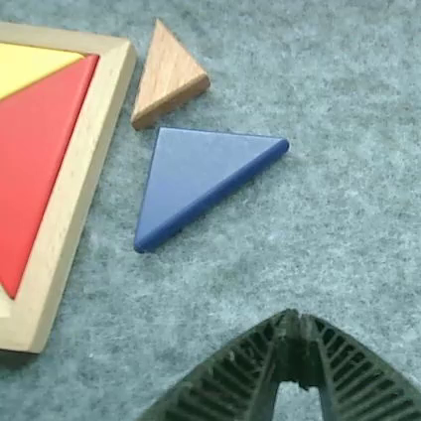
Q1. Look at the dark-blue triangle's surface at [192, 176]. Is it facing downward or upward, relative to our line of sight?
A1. Up.

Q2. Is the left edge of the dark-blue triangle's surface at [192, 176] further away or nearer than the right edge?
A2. Further away.

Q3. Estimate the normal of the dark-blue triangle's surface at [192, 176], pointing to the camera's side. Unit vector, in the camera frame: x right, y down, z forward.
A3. x=-0.19, y=-0.37, z=-0.91

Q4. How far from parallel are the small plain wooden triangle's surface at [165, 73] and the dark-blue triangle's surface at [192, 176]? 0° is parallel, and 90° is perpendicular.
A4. 1°.

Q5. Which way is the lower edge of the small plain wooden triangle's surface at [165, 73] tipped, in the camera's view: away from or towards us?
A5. Towards.

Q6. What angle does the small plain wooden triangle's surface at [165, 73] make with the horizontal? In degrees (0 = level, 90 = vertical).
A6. 1°.

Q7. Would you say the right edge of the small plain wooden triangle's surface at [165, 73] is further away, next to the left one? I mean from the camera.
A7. No.

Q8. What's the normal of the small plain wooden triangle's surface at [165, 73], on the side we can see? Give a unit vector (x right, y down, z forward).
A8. x=-0.20, y=-0.38, z=-0.90

